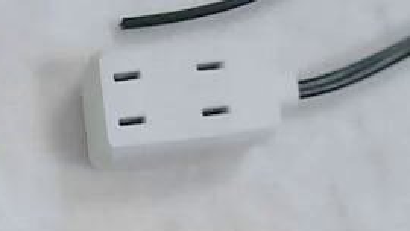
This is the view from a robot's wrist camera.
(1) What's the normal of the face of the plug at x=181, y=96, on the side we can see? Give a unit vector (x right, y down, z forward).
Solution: x=0.29, y=-0.29, z=-0.91
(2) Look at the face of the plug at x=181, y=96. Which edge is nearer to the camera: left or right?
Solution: left
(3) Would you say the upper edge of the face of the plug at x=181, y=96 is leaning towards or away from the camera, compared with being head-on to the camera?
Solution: away
